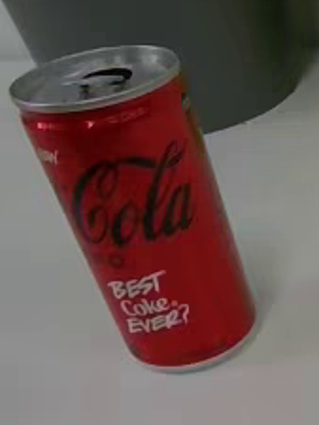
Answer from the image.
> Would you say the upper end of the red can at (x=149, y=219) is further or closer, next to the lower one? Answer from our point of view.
Closer
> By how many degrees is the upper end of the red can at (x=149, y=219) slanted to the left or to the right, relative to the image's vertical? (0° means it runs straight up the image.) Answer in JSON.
{"direction": "left", "degrees": 21}
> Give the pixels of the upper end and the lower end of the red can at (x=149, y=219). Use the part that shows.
(x=84, y=52) and (x=205, y=364)
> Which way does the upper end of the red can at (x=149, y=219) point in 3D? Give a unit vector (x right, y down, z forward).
x=-0.28, y=-0.86, z=-0.43
